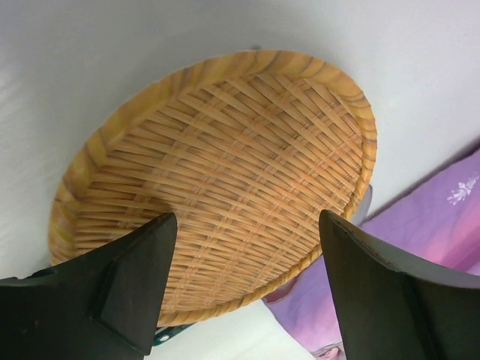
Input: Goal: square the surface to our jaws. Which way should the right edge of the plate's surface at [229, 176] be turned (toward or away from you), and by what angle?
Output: turn it 25° toward me
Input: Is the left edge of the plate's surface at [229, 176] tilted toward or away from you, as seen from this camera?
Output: toward me
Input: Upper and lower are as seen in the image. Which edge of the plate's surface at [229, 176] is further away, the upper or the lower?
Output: the lower edge
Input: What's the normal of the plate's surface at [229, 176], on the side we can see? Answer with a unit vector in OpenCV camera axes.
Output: (0.40, 0.55, -0.73)
